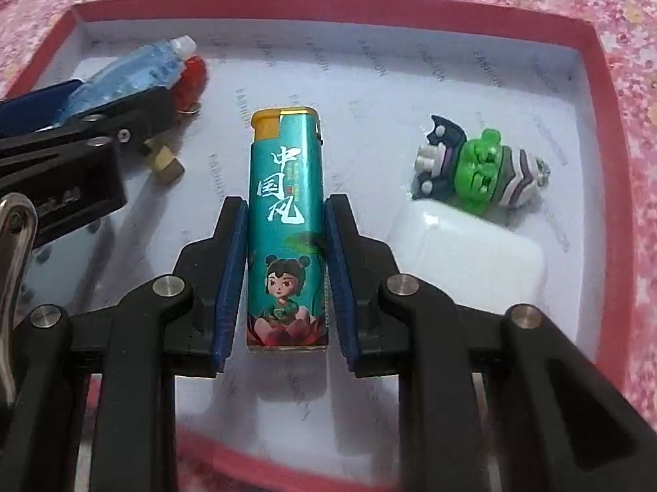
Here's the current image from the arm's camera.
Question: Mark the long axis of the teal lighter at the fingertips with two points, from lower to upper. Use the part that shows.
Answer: (282, 348) and (290, 107)

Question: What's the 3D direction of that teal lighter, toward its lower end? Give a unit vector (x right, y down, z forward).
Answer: [0.01, 0.98, -0.21]

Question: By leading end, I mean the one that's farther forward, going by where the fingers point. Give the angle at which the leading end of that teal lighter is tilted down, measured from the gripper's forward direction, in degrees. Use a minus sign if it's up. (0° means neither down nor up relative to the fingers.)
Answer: -43

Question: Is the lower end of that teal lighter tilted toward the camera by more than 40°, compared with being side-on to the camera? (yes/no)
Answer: no

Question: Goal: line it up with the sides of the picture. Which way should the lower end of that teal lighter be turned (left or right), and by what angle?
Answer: turn it 2° right

